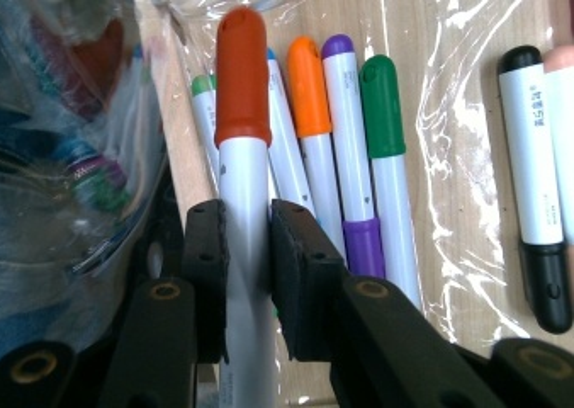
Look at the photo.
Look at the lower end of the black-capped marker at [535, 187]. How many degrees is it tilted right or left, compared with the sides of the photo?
7 deg right.
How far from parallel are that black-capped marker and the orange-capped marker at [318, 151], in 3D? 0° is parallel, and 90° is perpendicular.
1 deg.
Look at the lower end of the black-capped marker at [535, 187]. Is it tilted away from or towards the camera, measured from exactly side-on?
Away.
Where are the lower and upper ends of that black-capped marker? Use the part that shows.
[554, 332] and [519, 46]
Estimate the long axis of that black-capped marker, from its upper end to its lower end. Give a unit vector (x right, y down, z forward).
(0.20, 0.97, 0.17)
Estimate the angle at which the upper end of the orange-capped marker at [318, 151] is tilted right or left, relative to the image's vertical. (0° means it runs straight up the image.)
10 deg left.
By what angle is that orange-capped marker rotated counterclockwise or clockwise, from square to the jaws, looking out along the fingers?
12 deg counterclockwise.
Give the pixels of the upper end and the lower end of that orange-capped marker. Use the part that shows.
[298, 37] and [336, 260]
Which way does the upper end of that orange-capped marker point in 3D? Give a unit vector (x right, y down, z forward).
(-0.17, -0.97, -0.16)
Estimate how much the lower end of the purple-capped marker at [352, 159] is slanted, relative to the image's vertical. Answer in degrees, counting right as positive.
8
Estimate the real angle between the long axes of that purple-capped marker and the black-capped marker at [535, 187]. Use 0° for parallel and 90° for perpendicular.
4 deg.
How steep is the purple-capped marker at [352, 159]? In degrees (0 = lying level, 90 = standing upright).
3 deg.
